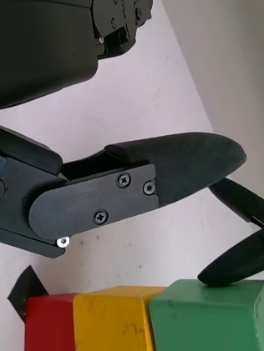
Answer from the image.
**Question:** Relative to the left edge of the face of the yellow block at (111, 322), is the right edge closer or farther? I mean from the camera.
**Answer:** Closer.

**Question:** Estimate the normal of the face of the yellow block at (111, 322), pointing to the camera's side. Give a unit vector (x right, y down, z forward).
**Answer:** [-0.42, -0.02, -0.91]

